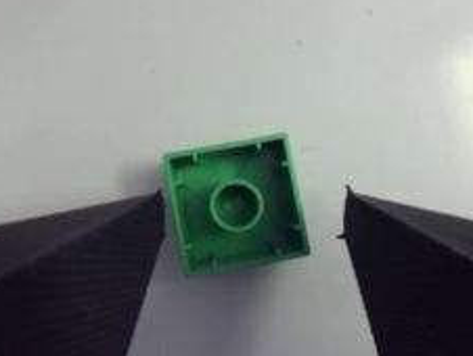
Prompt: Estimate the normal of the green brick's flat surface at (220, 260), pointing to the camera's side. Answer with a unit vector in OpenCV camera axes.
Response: [0.03, -0.06, -1.00]

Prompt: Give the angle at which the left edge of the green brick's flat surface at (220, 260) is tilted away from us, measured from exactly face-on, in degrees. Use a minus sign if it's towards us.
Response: 0

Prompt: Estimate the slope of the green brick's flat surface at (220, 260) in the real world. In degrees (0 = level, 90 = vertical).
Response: 3 degrees

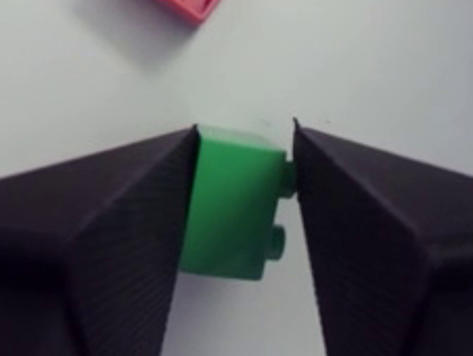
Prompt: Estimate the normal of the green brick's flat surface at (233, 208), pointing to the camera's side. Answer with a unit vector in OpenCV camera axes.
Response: [0.07, 0.29, -0.95]

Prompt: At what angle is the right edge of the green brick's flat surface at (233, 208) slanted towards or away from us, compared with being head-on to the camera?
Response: Away from us by 4 degrees

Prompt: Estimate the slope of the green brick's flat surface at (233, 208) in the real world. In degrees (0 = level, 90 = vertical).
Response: 6 degrees

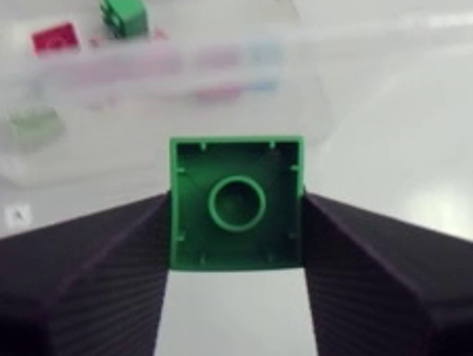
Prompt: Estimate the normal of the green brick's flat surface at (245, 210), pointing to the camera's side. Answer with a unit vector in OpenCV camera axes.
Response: [0.01, 0.05, -1.00]

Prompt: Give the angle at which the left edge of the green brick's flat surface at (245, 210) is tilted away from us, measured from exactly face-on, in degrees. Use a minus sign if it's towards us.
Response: -2

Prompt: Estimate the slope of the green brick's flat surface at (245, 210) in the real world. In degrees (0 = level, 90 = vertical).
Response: 21 degrees

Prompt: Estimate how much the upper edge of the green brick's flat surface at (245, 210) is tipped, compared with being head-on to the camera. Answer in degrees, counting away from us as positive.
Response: -7

